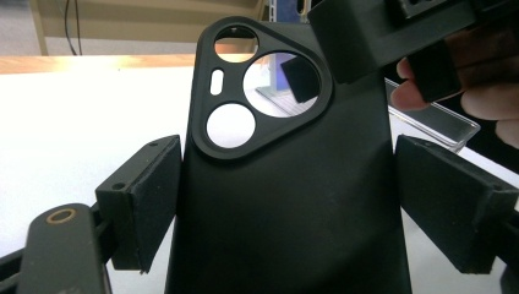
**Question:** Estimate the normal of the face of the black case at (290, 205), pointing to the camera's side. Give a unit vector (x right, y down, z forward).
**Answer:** x=0.00, y=-0.25, z=-0.97

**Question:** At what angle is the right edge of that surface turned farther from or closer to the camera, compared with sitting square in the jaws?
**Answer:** 0°

